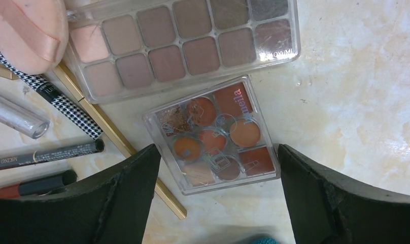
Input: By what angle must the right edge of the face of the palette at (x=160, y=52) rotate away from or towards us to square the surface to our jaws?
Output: Turn it away from us by 4°
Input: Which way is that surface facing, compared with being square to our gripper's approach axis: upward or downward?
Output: Upward
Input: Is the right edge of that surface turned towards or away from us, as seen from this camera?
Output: Towards us
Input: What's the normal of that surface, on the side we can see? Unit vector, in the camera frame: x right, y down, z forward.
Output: [-0.13, 0.34, -0.93]
